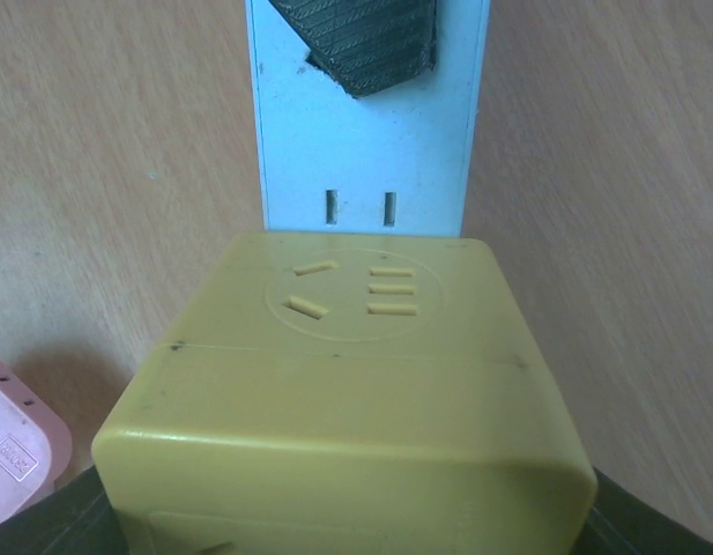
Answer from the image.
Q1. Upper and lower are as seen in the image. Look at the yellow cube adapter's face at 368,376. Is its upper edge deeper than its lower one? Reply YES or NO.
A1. YES

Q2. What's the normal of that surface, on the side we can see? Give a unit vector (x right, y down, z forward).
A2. (0.03, -0.87, -0.48)

